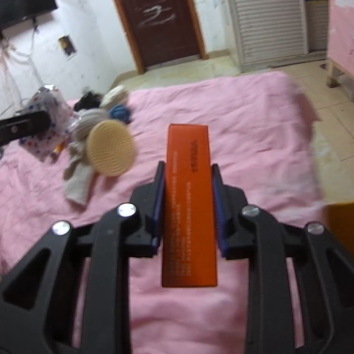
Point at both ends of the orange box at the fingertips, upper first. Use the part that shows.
column 188, row 124 and column 188, row 287
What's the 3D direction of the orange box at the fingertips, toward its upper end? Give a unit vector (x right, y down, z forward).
[0.03, -0.89, 0.46]
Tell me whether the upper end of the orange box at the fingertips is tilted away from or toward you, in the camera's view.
Away
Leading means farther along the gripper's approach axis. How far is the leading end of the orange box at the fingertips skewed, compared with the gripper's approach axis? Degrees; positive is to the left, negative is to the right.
0
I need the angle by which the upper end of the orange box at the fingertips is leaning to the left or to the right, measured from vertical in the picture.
0°
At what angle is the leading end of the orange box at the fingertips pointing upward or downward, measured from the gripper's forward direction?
33° up
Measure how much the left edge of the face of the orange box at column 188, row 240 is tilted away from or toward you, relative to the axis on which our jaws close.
2° toward
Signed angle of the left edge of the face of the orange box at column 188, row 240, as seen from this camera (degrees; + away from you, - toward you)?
-3
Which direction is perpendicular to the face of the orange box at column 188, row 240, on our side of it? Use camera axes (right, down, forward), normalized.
[0.00, -0.42, -0.91]
